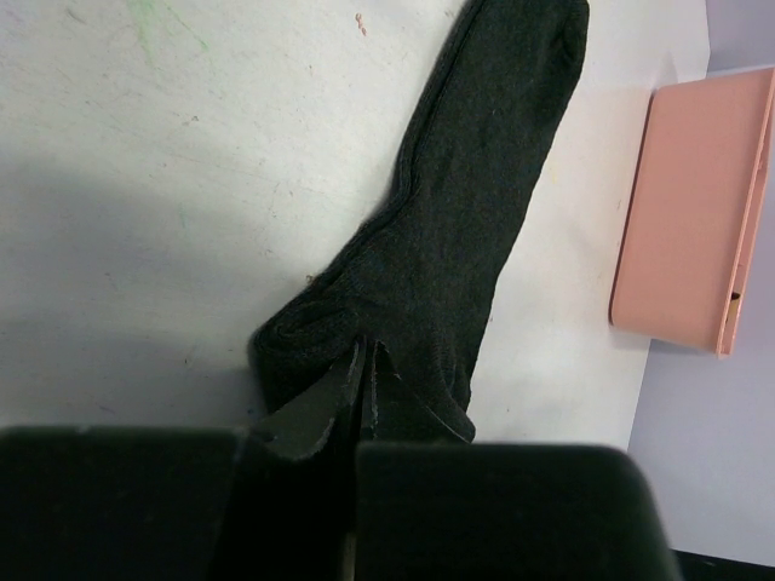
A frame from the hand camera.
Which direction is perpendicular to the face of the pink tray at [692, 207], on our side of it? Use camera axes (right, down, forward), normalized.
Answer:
x=-0.68, y=-0.12, z=-0.72
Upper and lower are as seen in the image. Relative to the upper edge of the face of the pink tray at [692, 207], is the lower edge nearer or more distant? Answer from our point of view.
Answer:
nearer
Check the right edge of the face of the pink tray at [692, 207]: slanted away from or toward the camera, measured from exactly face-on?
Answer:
toward the camera
